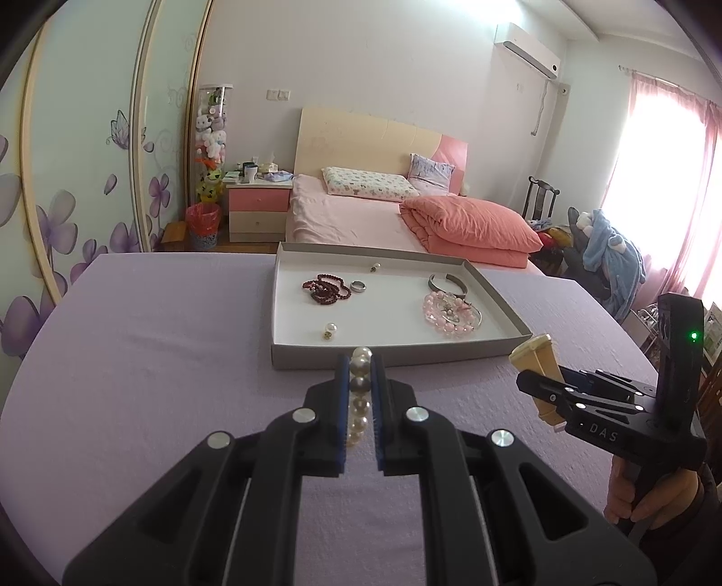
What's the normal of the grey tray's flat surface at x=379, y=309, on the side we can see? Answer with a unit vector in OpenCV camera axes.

x=0.19, y=-0.79, z=-0.58

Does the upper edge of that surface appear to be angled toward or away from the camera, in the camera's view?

away from the camera

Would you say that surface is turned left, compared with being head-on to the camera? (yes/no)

no

